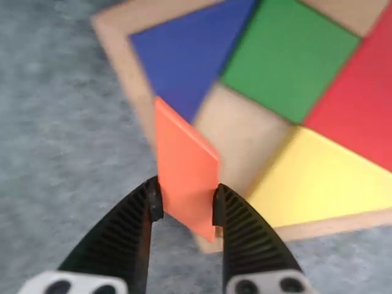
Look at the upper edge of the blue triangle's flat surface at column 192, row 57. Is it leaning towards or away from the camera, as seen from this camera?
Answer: Towards.
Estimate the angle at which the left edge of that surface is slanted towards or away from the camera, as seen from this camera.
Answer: Away by 4 degrees.
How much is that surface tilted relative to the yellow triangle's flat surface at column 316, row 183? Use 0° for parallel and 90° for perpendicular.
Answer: 2 degrees.
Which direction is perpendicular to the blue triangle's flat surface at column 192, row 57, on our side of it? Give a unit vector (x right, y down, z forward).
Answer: x=-0.07, y=0.46, z=-0.88
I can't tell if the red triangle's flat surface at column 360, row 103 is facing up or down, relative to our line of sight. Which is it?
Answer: Down.
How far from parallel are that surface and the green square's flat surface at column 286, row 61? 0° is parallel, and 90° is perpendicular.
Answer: 2 degrees.
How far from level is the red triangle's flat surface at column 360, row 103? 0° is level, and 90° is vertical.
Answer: 2 degrees.
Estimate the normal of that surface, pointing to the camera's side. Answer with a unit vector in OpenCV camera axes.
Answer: x=-0.04, y=0.43, z=-0.90
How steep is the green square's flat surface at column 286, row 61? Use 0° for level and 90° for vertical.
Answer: 0 degrees.
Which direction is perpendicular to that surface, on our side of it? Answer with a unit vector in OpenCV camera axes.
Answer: x=-0.06, y=0.45, z=-0.89
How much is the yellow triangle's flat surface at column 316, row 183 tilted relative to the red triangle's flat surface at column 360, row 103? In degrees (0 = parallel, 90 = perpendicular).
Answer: 1 degree.
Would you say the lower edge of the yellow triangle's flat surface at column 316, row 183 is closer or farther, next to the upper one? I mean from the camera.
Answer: Farther.
